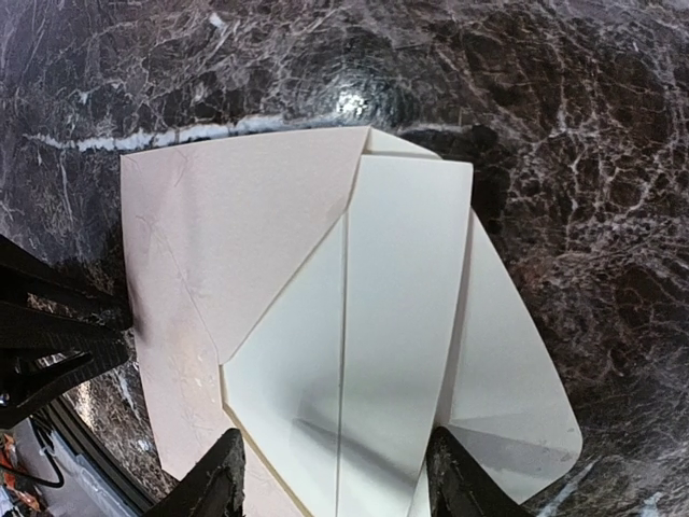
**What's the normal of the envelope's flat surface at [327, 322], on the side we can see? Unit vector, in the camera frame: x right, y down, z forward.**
[-0.42, 0.15, -0.90]

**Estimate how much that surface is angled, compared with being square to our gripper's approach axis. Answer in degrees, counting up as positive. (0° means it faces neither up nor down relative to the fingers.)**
16

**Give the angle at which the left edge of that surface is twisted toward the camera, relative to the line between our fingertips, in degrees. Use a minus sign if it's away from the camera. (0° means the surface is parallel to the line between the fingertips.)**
-26

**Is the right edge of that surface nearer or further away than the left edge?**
nearer

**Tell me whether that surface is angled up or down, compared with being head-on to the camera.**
down

